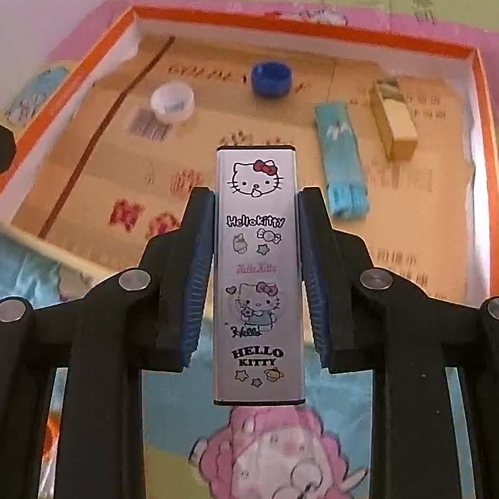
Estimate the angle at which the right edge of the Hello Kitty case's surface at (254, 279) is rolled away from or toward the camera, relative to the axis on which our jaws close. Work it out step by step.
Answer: Normal (right, down, forward): x=-0.05, y=-0.22, z=-0.97
Line between the fingertips: x=1.00, y=0.01, z=-0.02
Result: 2 degrees toward
